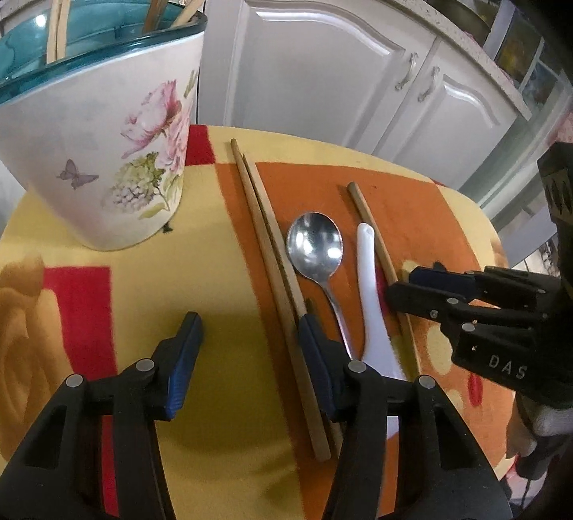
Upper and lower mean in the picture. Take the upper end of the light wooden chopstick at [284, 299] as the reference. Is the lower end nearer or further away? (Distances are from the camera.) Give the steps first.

Ends: lower [321, 461]; upper [238, 137]
Axis, upper to lower (right, down, forward): x=0.26, y=0.88, z=-0.40
Result: nearer

